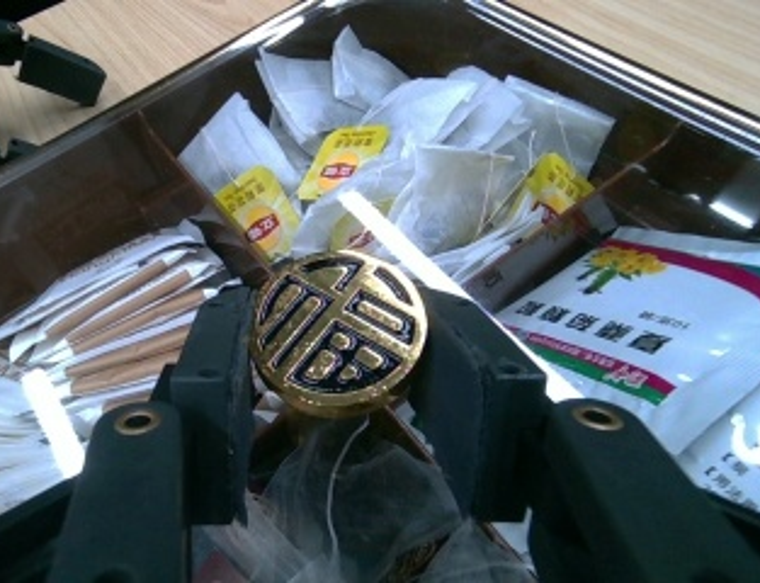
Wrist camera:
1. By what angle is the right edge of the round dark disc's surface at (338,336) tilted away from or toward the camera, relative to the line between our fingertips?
toward by 8°
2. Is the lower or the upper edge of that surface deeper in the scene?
upper
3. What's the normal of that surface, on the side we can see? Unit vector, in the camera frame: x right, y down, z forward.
x=0.02, y=-0.55, z=-0.83
